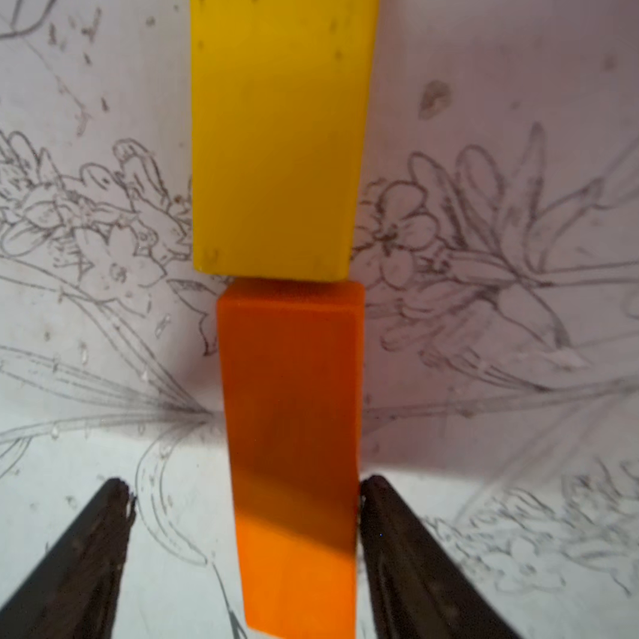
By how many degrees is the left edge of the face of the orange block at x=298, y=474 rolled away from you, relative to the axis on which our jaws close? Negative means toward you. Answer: 8
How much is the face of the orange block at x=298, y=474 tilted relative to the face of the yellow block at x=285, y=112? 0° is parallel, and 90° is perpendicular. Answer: 2°
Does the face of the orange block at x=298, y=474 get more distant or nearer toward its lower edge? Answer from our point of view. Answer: more distant
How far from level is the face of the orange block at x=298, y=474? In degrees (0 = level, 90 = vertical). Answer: 3°
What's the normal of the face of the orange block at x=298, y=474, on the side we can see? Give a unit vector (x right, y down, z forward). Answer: x=0.01, y=0.42, z=-0.91
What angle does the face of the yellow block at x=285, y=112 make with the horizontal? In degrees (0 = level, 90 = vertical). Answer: 4°
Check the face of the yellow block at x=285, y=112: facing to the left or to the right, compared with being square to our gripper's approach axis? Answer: left
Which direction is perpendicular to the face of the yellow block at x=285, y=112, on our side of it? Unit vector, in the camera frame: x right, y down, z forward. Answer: x=-0.01, y=0.41, z=-0.91
